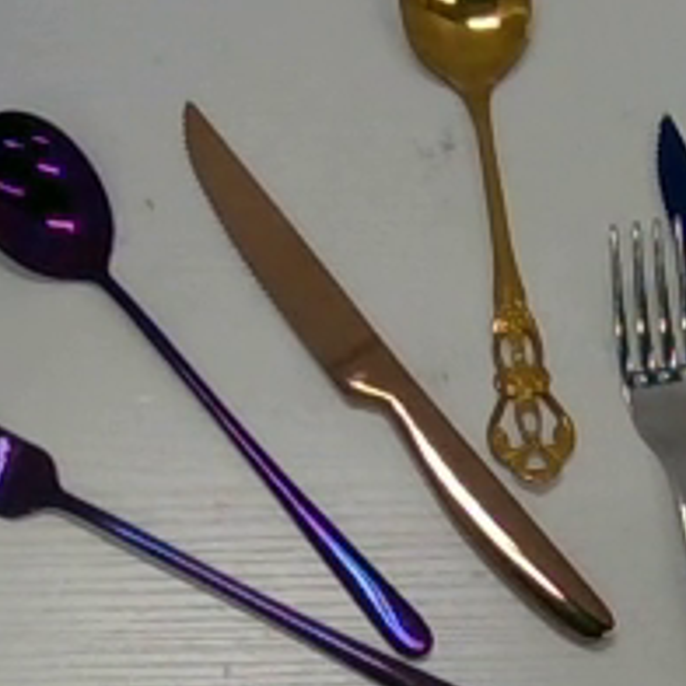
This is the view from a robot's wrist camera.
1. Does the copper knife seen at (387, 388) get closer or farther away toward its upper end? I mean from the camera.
farther away
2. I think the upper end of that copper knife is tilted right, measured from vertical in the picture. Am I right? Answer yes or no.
no
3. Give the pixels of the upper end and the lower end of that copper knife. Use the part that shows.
(168, 119) and (593, 643)
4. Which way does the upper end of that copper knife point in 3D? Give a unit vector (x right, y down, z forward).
[-0.57, -0.70, 0.43]
